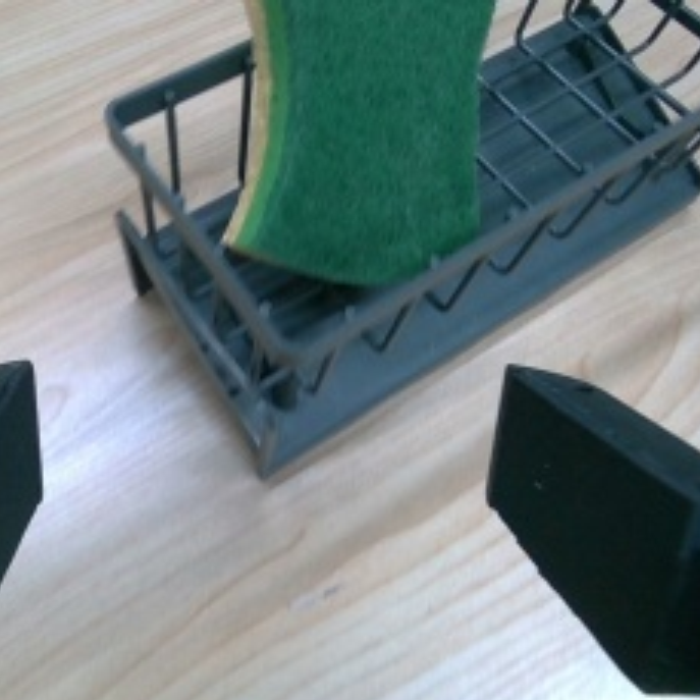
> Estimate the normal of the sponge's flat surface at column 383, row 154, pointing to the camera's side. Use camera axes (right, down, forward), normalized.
x=0.54, y=0.26, z=-0.80
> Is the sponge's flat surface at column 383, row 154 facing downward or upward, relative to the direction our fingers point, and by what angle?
0°.
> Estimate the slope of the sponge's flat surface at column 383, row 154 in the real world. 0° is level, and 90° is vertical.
45°.
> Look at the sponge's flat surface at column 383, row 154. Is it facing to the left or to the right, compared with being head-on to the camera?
Right.
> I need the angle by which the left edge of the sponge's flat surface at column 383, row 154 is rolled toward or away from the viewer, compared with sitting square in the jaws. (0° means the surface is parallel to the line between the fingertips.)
Toward by 21°.
